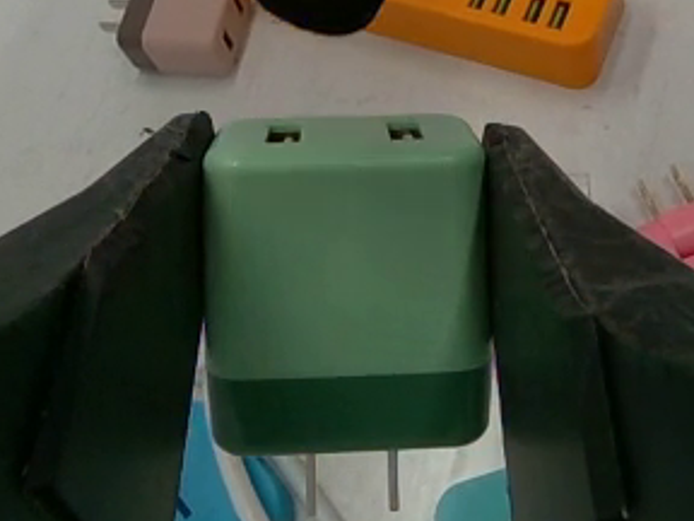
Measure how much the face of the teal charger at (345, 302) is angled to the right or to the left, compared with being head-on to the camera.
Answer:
left by 1°
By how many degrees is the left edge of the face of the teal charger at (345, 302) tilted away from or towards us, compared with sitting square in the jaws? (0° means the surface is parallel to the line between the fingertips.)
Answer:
towards by 2°
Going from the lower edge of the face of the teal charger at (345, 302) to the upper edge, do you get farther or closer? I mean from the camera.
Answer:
closer
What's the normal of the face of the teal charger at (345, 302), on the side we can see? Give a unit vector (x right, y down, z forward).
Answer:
[-0.02, 0.32, -0.95]
